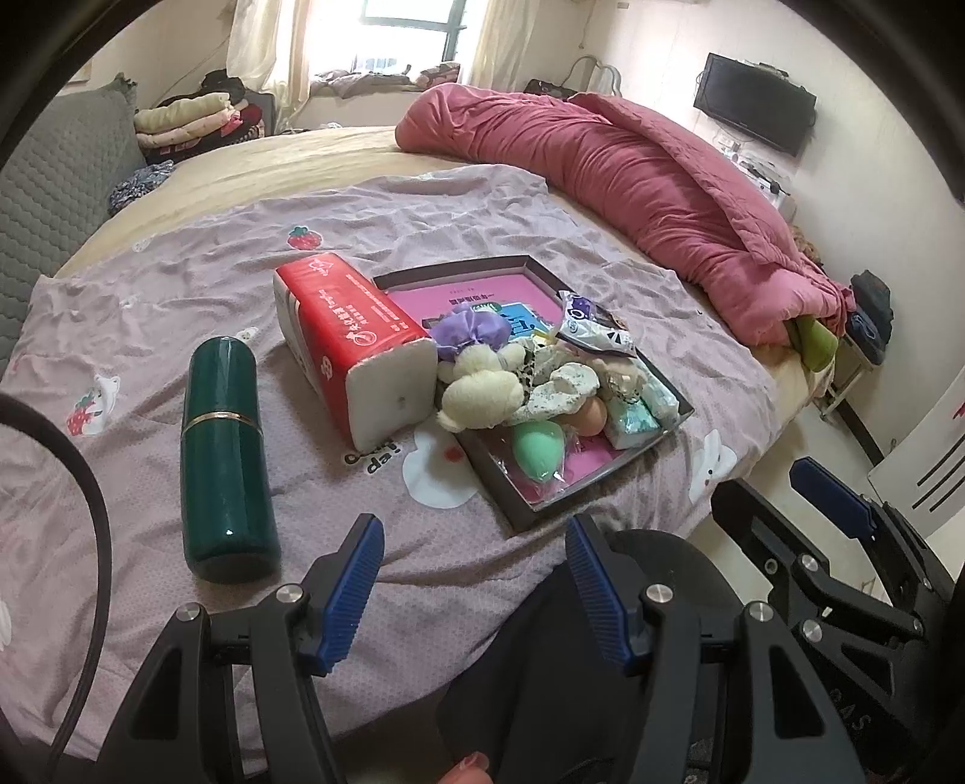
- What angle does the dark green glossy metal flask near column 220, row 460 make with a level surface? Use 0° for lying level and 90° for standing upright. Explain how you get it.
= Ends: upper column 222, row 337; lower column 237, row 582
Axis, lower to upper (right, down, forward): [-0.43, -0.72, 0.54]
Up: [0.17, -0.66, -0.73]
Result: 1°.
